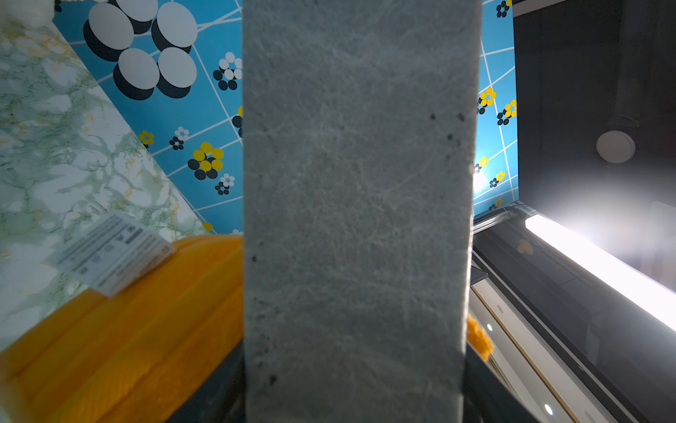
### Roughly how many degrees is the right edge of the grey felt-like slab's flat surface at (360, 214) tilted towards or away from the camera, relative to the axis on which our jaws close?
2° towards.

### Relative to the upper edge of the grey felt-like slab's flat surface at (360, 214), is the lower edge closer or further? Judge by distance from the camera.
Further.

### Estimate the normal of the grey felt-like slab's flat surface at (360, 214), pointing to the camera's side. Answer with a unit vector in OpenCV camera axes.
(-0.07, 0.13, -0.99)

